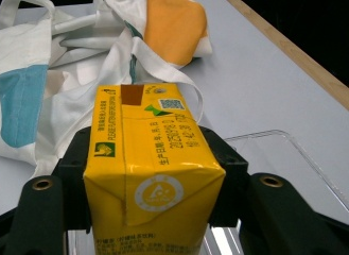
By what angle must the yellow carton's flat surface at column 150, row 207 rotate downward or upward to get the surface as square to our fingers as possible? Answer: Turn it upward by 11°
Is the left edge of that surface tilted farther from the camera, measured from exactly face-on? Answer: No
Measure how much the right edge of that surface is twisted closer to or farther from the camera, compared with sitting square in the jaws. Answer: Farther from the camera by 2°
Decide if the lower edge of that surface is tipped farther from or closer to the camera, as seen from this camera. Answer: Farther from the camera
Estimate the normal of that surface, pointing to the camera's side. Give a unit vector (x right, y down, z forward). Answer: [0.24, 0.47, -0.85]
